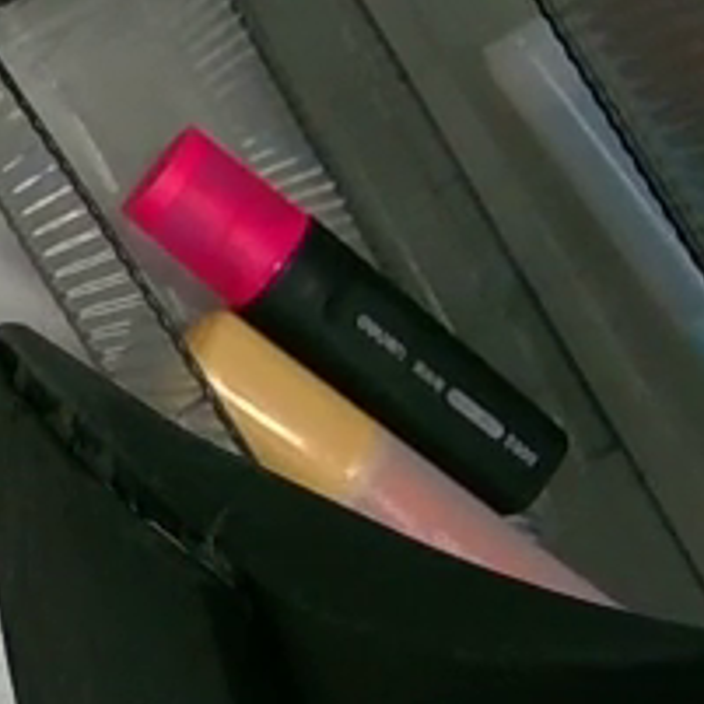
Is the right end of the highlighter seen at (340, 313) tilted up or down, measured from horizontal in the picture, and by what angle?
39 degrees down
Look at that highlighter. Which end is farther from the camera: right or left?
Right
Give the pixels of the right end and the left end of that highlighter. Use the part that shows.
(549, 481) and (157, 164)
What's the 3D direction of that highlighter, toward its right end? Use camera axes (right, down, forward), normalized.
x=0.70, y=0.61, z=0.38
